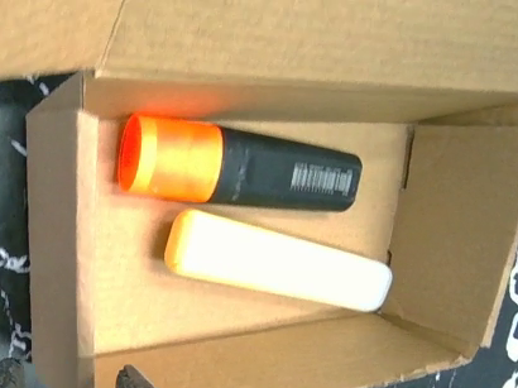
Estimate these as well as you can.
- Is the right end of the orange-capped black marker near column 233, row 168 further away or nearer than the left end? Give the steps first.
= Ends: right column 357, row 187; left column 119, row 151
Axis, left to right (right, down, forward): [0.74, 0.12, 0.66]
Result: further away
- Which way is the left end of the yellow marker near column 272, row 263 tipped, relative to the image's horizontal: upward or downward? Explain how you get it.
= Ends: left column 168, row 238; right column 388, row 290
Result: upward
